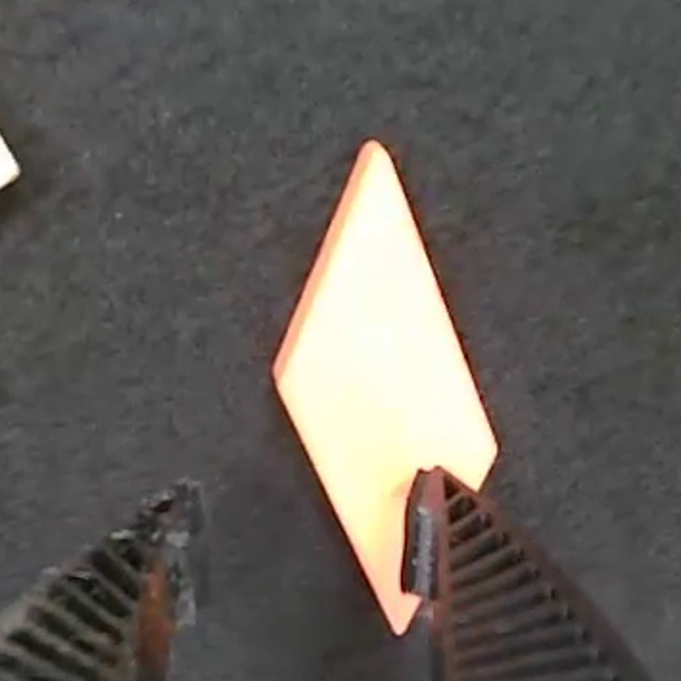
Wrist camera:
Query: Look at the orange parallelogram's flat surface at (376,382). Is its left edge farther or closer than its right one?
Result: closer
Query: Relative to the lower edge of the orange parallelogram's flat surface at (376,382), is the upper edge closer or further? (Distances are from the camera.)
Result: closer
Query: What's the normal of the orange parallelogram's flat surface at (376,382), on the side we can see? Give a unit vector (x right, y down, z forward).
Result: (0.29, 0.30, -0.91)
